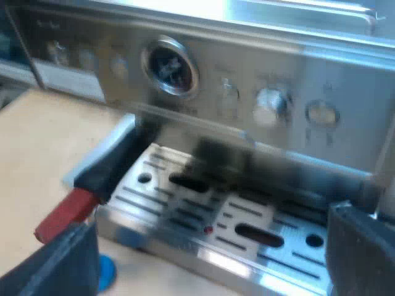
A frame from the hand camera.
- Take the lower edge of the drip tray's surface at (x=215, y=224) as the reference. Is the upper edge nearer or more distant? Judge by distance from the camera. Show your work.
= Normal (right, down, forward): x=-0.12, y=-0.70, z=-0.70
Result: More distant
